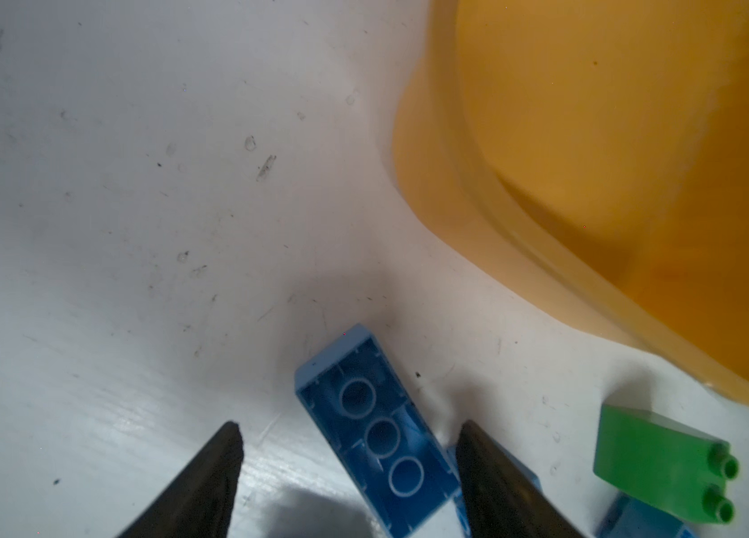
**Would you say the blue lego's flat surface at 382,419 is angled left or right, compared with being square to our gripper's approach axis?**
Right

